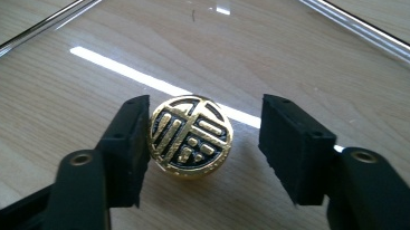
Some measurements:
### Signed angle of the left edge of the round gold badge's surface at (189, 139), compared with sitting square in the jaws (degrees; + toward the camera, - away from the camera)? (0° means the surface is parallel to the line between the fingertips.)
-3

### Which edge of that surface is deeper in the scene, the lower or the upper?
Upper

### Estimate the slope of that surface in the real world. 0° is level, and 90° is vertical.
3 degrees

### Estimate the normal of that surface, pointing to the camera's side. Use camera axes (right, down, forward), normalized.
[0.03, -0.35, -0.94]

